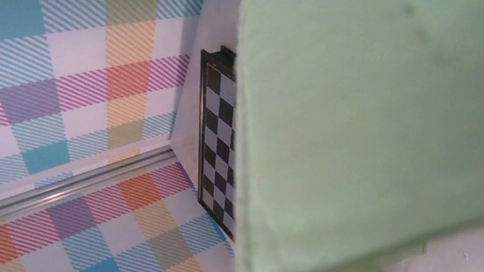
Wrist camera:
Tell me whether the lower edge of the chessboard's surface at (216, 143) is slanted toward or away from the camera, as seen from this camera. away
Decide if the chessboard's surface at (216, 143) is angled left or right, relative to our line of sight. left
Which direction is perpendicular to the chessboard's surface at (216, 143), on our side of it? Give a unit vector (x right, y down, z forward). x=-0.79, y=0.28, z=-0.54
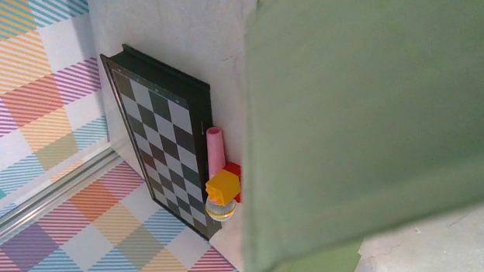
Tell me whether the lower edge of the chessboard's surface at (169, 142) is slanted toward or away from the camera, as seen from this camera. away
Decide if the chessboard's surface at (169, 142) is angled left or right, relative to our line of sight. left
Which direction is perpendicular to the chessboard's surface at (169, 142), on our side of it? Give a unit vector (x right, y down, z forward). x=-0.62, y=0.52, z=-0.59
